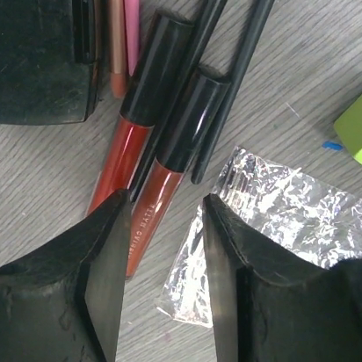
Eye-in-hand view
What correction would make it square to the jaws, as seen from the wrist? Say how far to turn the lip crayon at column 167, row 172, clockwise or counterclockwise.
Turn it 21° counterclockwise
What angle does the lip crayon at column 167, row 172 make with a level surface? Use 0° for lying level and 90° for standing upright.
1°
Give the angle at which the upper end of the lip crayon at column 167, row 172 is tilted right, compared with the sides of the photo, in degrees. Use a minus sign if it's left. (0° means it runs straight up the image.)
23
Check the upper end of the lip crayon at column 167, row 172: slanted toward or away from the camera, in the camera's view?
Toward the camera
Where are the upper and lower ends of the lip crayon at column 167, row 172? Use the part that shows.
column 211, row 70 and column 123, row 276
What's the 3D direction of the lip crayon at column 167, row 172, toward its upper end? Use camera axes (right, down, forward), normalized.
[0.35, -0.77, -0.53]
